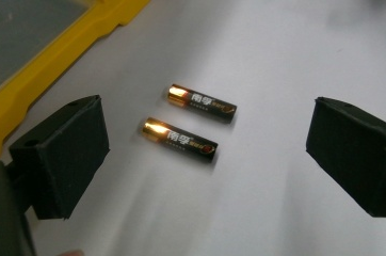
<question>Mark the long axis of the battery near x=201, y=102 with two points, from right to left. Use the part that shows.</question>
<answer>x=234, y=113 and x=168, y=92</answer>
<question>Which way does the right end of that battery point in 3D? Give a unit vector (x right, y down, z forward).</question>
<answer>[0.94, 0.32, -0.14]</answer>
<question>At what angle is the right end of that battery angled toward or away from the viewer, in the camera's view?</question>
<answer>Toward by 8°</answer>
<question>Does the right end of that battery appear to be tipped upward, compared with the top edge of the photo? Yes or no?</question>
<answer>No</answer>
